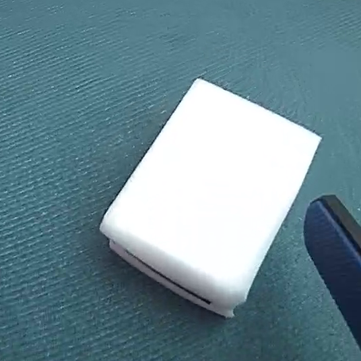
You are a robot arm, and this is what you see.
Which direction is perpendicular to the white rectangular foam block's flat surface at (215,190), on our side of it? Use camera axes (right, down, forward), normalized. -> (0.09, -0.37, -0.92)
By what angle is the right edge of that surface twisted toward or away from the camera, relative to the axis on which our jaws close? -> toward by 1°
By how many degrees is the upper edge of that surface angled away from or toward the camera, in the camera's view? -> away by 21°
